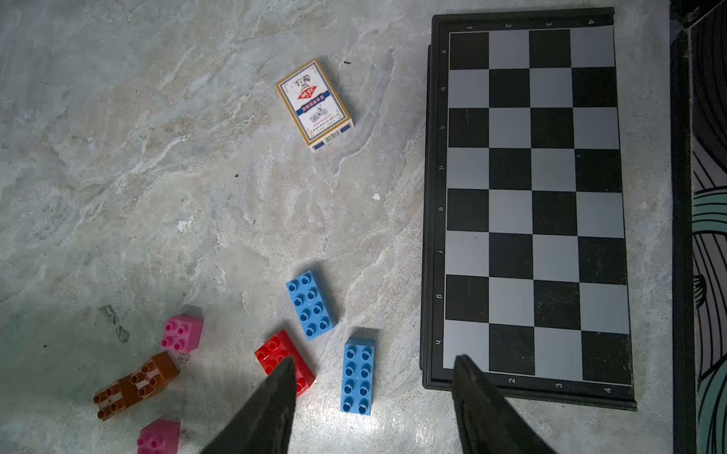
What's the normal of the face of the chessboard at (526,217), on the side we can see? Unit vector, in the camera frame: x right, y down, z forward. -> x=-0.12, y=-0.09, z=-0.99
